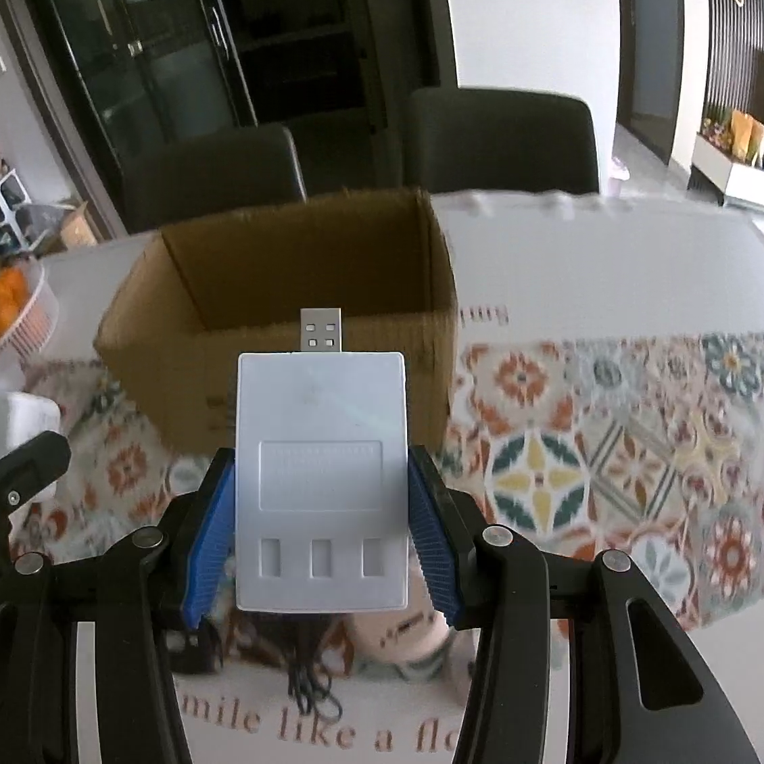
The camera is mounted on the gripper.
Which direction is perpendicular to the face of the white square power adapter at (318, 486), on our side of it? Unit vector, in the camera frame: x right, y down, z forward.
(0.11, -0.22, -0.97)
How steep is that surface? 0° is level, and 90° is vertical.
26°.
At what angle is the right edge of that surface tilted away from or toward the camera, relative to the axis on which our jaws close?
Toward by 2°.
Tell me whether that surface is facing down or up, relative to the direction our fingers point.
Up.
